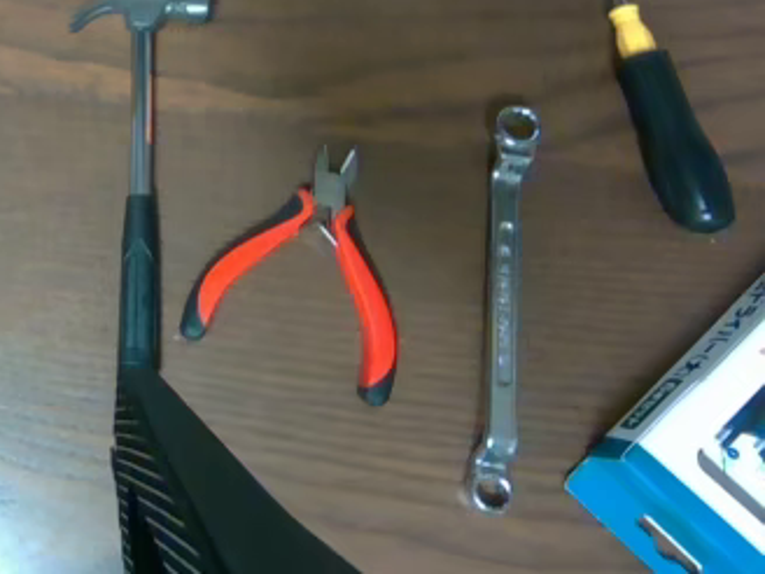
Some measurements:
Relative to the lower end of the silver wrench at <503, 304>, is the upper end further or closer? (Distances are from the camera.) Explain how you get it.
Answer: Ends: upper <510, 105>; lower <495, 515>
Axis, lower to upper (right, down, forward): (0.10, -0.99, 0.14)
Result: Further.
